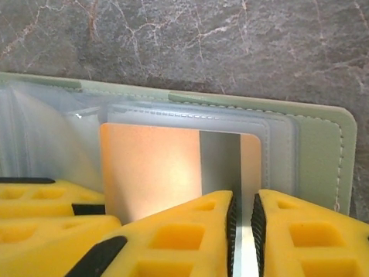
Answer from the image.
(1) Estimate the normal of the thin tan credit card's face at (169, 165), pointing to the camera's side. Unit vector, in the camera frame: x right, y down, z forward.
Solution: [-0.46, 0.25, -0.85]
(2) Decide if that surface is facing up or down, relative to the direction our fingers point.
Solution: up
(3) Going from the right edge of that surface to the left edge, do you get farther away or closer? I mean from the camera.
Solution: farther away
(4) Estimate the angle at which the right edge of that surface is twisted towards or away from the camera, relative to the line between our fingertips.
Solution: 16° towards
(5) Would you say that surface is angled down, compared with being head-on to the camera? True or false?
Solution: true
